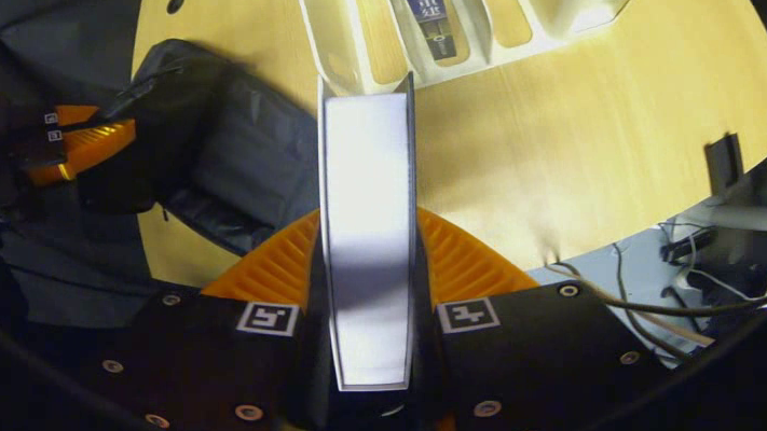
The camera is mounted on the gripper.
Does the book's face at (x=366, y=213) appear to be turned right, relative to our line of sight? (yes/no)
no
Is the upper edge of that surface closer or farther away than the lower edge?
closer
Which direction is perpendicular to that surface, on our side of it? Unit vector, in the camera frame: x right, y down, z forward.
x=-0.11, y=0.21, z=-0.97
